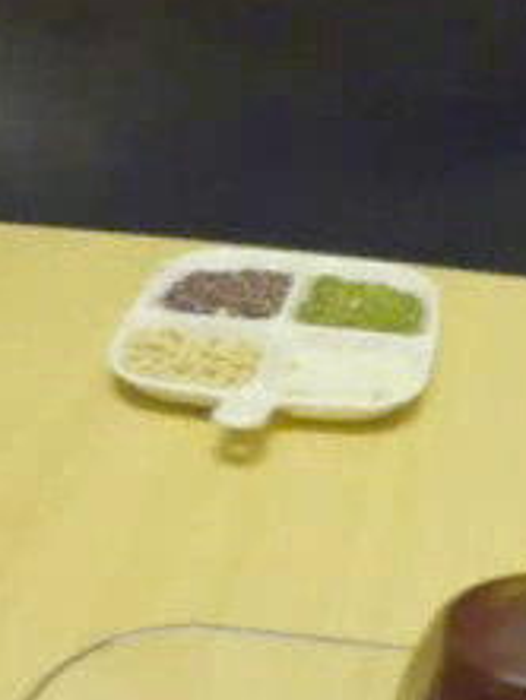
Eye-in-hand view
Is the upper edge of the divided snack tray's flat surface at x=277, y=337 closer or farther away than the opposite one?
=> farther away
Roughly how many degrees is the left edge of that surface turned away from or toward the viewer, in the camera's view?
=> toward by 3 degrees
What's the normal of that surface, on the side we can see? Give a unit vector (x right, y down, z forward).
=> [0.01, -0.86, -0.52]
